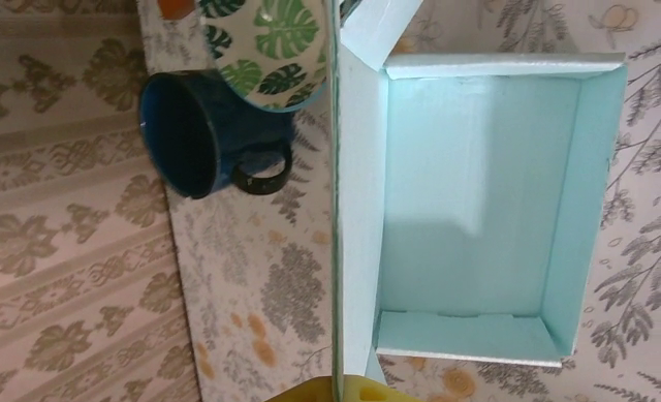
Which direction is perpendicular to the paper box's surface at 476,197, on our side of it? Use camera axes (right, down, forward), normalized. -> x=-0.23, y=0.18, z=-0.96
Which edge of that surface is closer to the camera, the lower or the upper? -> upper
